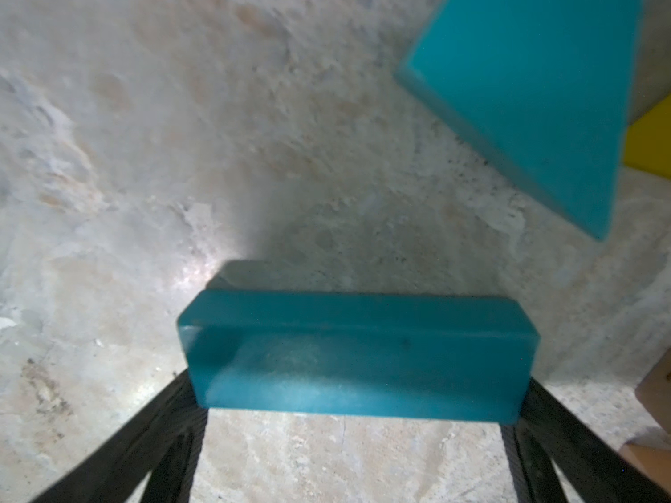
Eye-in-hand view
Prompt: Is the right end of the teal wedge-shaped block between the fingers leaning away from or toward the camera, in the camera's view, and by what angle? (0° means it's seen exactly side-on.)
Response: 5 deg toward the camera.

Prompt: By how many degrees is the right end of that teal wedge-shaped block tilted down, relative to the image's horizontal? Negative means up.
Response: 1

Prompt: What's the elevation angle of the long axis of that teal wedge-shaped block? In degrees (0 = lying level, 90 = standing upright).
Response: 2 deg.

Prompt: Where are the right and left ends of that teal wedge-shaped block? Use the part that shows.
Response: column 543, row 362 and column 171, row 353

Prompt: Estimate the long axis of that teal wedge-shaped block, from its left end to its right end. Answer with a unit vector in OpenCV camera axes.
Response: (0.99, 0.00, -0.13)

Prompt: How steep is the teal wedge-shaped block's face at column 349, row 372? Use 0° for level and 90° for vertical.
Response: 3 deg.

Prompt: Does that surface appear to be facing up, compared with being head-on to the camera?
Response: No.

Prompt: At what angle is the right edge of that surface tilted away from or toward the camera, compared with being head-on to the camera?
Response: 6 deg toward the camera.

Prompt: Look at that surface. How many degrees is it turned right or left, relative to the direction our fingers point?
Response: 4 deg left.

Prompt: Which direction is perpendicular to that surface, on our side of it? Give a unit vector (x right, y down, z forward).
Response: (-0.12, 0.41, -0.90)

